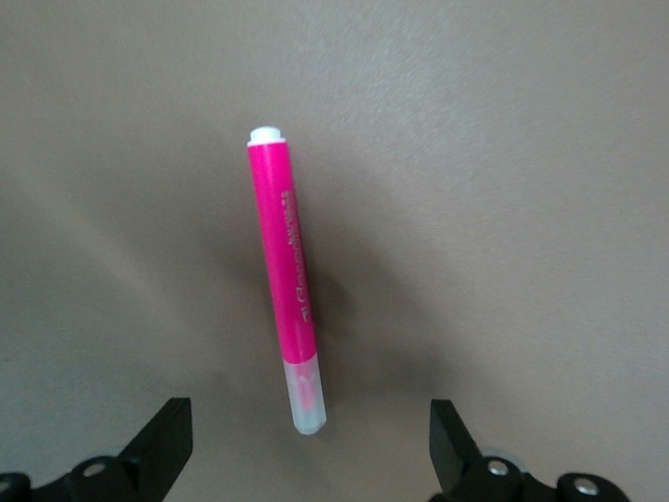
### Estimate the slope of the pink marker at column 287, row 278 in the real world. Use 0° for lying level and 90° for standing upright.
4 deg

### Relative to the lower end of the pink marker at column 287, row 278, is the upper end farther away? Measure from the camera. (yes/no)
no

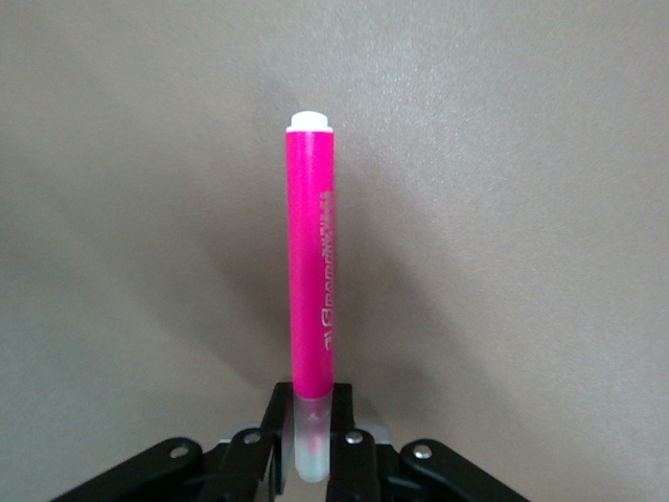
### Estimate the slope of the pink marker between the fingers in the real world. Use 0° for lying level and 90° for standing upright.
3 deg

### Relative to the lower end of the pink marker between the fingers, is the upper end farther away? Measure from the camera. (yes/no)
no

